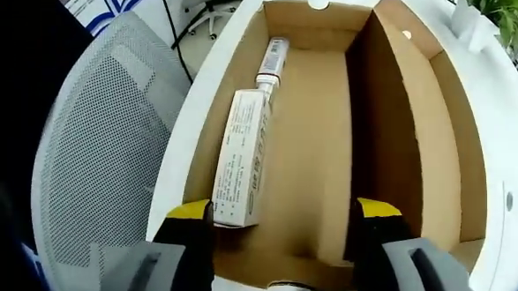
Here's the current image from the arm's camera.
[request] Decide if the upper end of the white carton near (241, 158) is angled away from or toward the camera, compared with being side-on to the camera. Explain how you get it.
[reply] Ends: upper (253, 88); lower (233, 227)
Axis, lower to upper (right, down, forward): [0.12, -0.95, 0.28]
Result: away
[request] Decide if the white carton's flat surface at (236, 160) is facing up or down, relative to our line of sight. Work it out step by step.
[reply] Normal (right, down, forward): [-0.12, -0.32, -0.94]
Result: up
